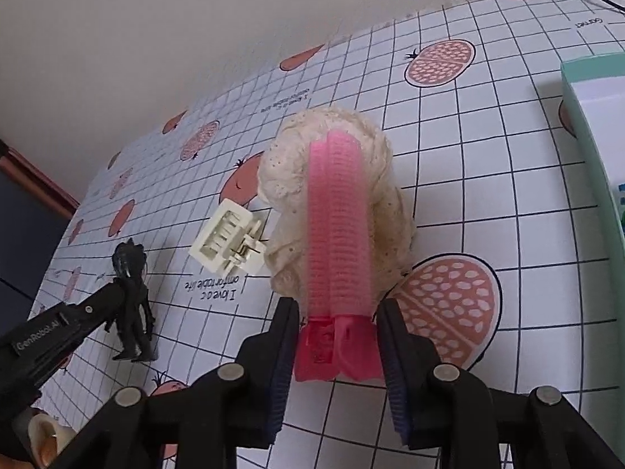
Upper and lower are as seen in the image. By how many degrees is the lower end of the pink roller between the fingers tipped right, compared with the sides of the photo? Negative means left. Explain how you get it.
Ends: lower (337,381); upper (339,129)
Result: 0
